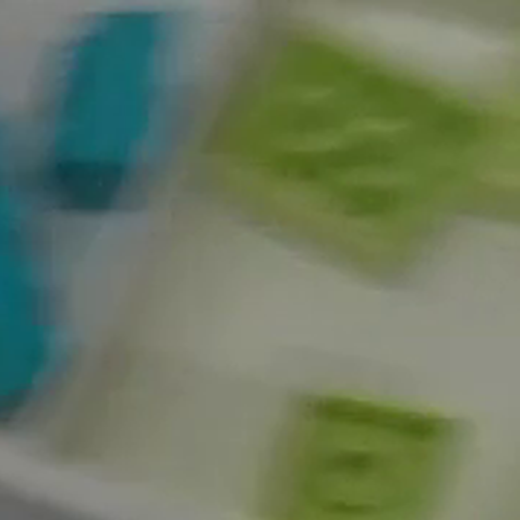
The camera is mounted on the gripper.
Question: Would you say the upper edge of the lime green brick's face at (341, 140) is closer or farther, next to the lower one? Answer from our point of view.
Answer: farther

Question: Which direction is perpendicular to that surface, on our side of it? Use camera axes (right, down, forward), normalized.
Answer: [0.17, -0.27, -0.95]

